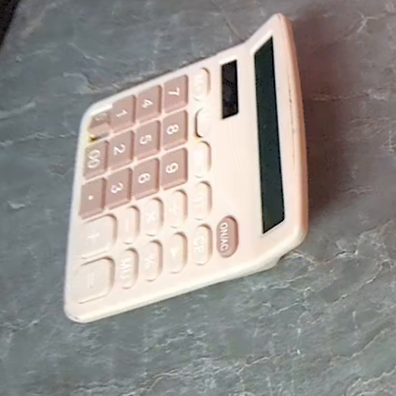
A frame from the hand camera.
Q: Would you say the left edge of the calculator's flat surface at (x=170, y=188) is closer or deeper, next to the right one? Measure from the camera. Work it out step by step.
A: Normal (right, down, forward): (-0.63, -0.30, -0.72)
Result: Deeper.
